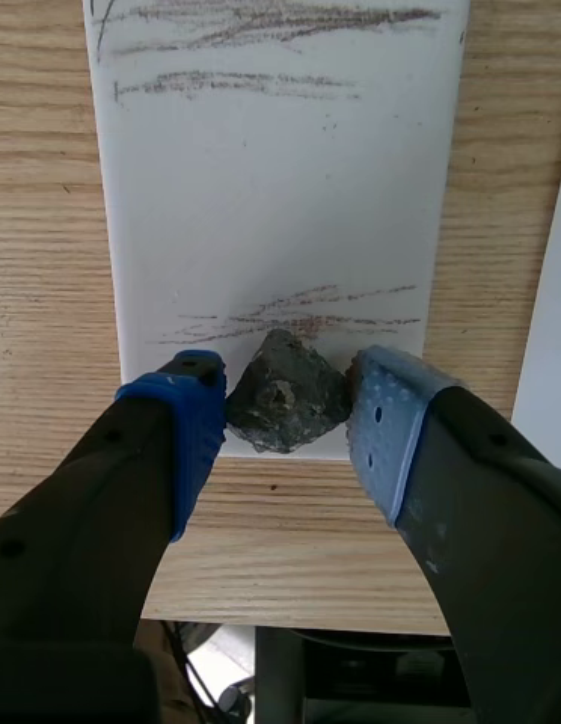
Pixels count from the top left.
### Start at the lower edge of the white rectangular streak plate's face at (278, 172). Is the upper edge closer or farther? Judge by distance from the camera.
Closer

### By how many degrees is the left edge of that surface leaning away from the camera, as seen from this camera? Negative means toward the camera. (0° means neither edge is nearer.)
1

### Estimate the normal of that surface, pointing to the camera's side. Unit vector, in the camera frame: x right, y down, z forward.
(-0.01, 0.44, -0.90)

